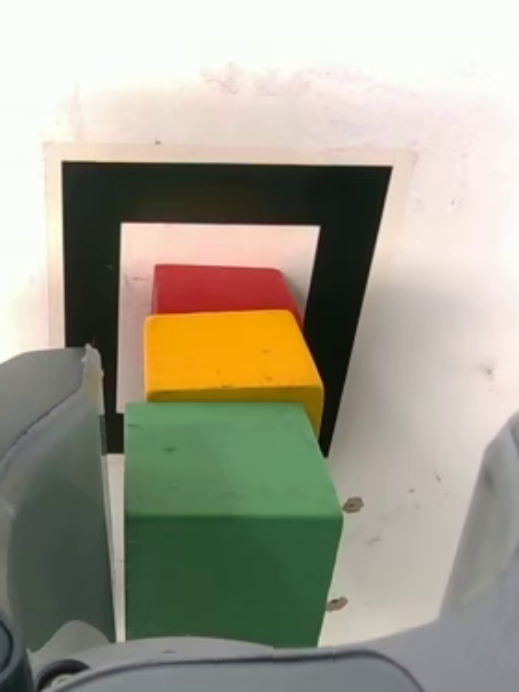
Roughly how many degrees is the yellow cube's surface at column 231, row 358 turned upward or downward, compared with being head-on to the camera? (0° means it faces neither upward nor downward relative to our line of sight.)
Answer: 61 deg upward
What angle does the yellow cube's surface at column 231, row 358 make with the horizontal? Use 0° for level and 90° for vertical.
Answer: 89 deg
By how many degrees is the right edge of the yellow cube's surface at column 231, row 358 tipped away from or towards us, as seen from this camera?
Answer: 4 deg away from us
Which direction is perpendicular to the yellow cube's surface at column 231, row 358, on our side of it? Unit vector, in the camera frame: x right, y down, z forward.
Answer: (0.05, -0.88, -0.47)
